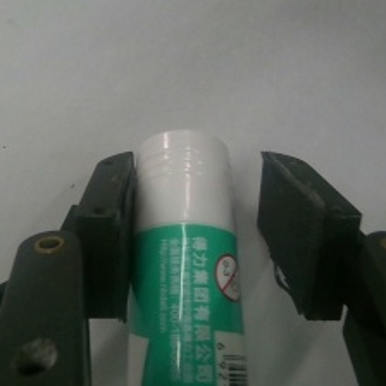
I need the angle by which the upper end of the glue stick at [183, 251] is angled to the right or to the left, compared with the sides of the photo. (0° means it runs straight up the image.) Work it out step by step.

Ends: upper [180, 131]; lower [186, 385]
Result: left by 2 degrees

